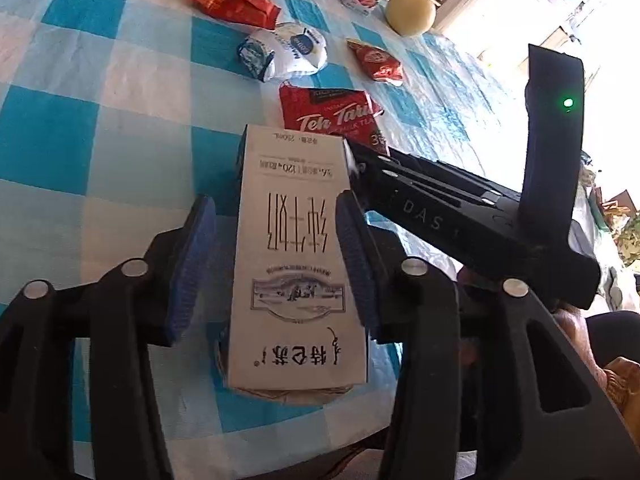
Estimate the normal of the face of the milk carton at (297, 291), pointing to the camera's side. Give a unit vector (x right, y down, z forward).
[0.26, -0.47, -0.84]

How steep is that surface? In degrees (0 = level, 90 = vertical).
21°

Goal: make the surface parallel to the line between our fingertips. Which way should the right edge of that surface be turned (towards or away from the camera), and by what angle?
turn it 8° towards the camera

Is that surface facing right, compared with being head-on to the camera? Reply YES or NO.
YES

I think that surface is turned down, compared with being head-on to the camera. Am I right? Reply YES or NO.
NO

